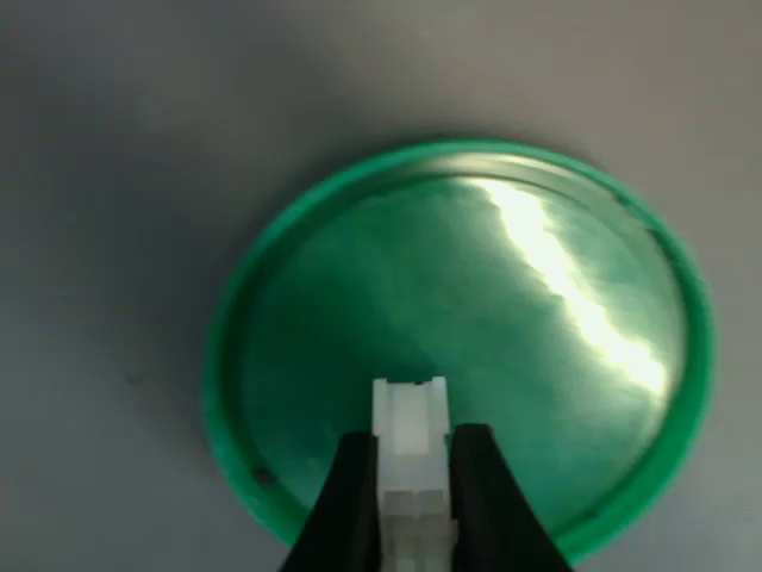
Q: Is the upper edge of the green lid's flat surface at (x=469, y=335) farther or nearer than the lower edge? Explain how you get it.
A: Normal (right, down, forward): x=0.02, y=0.35, z=-0.94
Result: nearer
